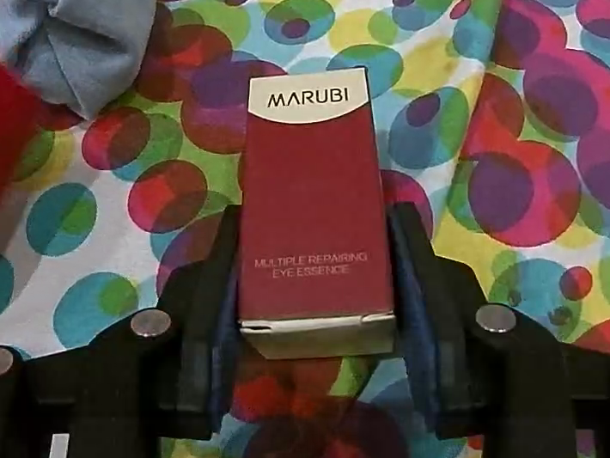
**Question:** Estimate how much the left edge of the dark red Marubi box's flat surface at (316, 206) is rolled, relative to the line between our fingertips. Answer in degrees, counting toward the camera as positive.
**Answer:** -6

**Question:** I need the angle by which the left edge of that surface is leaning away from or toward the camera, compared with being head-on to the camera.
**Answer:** 6° away.

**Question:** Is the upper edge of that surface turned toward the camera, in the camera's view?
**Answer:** No.

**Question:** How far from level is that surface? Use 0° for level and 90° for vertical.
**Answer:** 2°.

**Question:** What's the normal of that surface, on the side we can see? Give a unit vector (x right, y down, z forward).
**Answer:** x=-0.12, y=-0.43, z=-0.89

